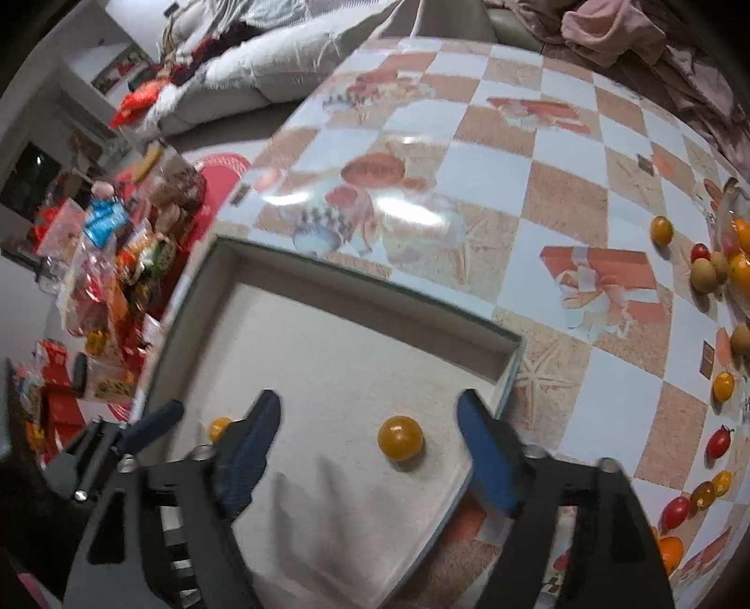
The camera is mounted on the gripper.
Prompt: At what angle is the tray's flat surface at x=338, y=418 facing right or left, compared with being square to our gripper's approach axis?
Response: left by 18 deg

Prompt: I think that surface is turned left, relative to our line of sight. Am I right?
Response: yes

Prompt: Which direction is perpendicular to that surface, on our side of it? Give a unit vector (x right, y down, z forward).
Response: x=-0.24, y=-0.33, z=-0.91

